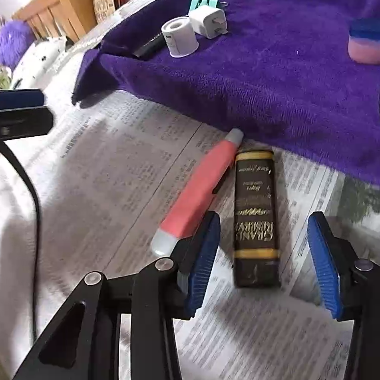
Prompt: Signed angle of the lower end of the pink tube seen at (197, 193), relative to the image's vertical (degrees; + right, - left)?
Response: -33

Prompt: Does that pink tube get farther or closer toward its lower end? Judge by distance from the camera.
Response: Closer

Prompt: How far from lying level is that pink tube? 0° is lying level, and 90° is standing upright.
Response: 0°

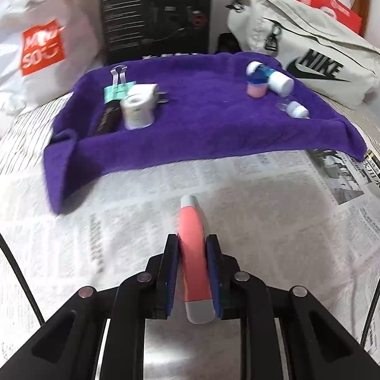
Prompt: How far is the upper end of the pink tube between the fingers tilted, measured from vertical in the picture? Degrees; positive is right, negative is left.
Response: -6

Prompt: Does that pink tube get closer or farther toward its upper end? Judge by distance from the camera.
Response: Farther

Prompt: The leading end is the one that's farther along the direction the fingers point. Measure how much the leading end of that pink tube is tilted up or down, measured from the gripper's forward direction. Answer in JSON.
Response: {"direction": "up", "degrees": 36}

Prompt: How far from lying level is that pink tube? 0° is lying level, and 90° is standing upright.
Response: 5°

